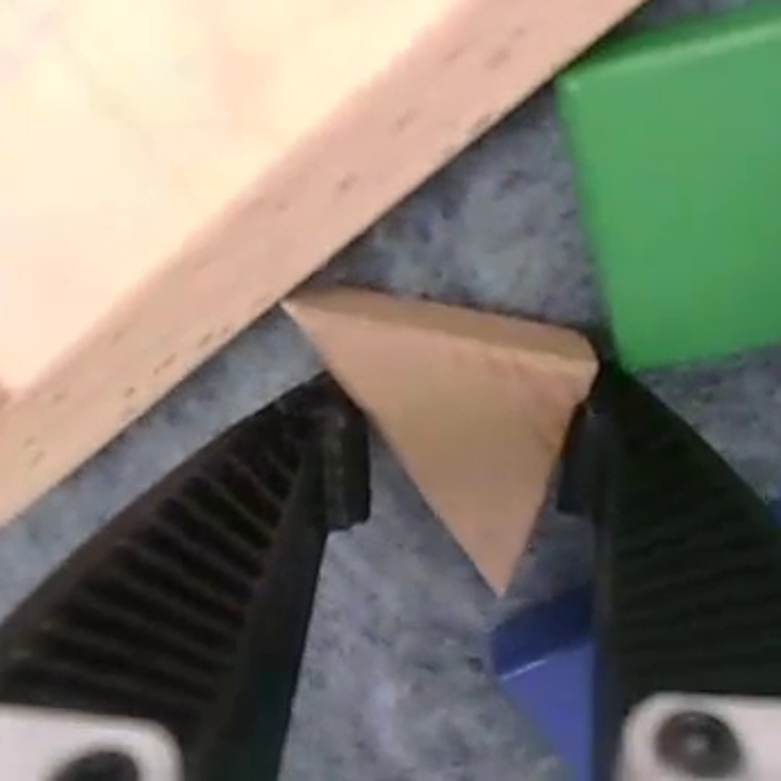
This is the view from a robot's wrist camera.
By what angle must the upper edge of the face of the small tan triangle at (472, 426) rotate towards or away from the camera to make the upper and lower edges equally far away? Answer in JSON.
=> {"turn": "away", "degrees": 38}
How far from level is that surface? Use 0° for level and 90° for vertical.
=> 1 degree.
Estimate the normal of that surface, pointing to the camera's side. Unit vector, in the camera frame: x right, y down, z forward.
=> [-0.01, 0.58, -0.81]
